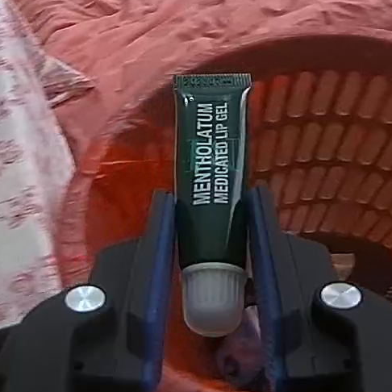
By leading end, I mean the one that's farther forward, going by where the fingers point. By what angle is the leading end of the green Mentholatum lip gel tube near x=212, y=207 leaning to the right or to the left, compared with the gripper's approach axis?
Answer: 0°.
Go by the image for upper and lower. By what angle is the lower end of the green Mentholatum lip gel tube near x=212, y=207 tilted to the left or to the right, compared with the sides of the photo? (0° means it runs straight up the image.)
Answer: 0°.
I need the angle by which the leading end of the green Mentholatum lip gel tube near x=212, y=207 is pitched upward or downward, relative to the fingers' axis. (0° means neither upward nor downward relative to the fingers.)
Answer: Up by 33°.
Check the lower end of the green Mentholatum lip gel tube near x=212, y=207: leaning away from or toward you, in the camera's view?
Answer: Toward.
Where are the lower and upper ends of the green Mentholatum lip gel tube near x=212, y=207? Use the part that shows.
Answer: x=213, y=340 and x=211, y=73
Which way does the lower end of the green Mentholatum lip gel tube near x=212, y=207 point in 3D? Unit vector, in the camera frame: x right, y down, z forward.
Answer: [-0.01, 0.87, -0.49]
